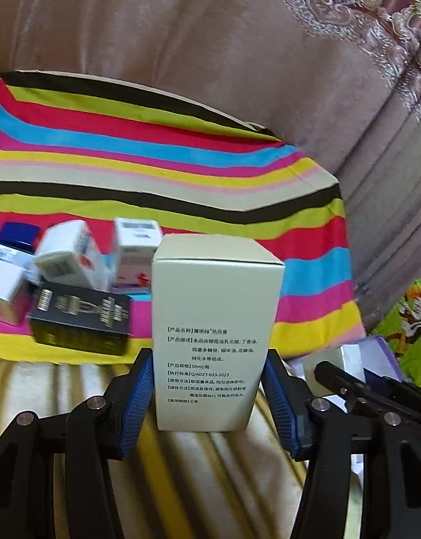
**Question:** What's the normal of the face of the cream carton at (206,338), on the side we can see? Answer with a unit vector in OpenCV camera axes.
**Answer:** [0.06, 0.24, -0.97]

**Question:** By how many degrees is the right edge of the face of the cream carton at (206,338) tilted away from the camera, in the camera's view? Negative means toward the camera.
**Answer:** 3

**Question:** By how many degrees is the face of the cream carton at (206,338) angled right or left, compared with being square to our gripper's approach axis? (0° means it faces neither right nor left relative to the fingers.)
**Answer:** Right by 2°.

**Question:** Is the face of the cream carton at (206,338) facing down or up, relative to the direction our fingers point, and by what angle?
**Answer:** Down by 2°.

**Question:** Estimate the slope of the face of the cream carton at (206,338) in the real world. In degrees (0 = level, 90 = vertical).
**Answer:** 62°.

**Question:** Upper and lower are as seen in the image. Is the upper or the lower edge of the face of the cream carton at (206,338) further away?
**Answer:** Lower.

